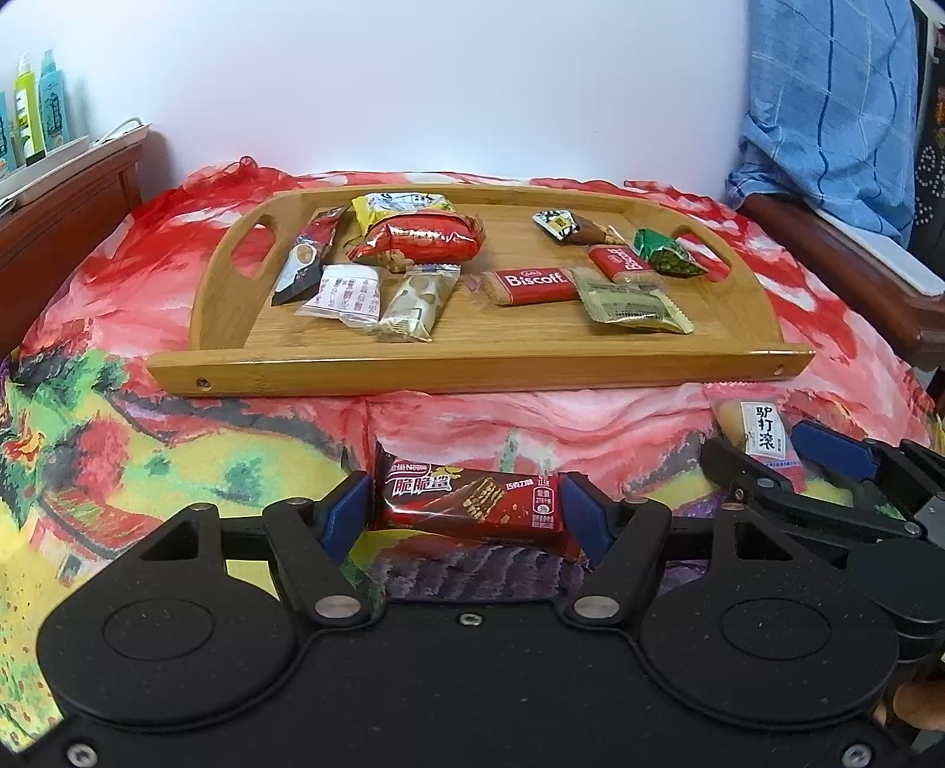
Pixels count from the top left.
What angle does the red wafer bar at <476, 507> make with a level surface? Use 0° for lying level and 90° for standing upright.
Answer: 5°
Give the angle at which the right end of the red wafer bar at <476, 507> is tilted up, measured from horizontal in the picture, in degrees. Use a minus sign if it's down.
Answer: -9
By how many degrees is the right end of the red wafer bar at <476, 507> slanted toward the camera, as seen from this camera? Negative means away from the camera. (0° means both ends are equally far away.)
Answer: -3
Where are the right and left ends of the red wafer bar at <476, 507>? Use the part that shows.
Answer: <584, 521> and <369, 487>
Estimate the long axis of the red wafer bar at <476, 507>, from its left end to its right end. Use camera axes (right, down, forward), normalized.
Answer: [0.99, 0.17, -0.01]
